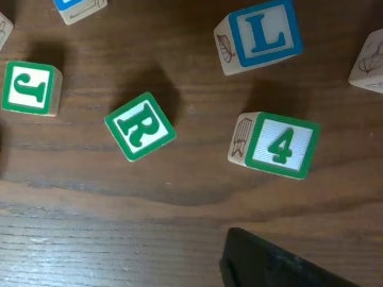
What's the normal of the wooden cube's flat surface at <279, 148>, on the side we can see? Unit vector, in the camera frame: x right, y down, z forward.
[0.17, 0.06, -0.98]

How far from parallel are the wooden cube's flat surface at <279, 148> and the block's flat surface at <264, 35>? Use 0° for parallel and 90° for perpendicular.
2 degrees

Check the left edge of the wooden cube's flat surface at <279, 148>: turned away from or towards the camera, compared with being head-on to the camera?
towards

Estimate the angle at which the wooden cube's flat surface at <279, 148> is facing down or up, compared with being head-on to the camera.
4 degrees down

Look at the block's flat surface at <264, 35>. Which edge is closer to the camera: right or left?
left

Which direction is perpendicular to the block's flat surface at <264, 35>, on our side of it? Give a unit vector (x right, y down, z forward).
[0.19, 0.03, -0.98]

